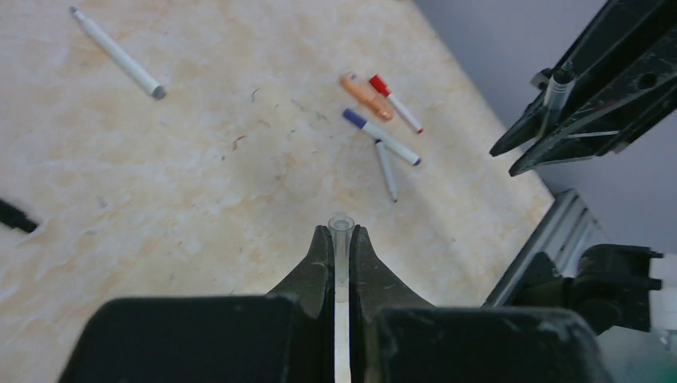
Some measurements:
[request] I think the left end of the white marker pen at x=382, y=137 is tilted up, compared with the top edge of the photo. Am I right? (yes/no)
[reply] yes
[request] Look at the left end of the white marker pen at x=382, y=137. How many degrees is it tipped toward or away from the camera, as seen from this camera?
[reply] toward by 16°
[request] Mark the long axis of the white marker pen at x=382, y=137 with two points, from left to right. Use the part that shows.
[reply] x=344, y=111 and x=420, y=163
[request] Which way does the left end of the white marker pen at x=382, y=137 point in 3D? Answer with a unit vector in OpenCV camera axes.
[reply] (-0.83, -0.50, -0.25)
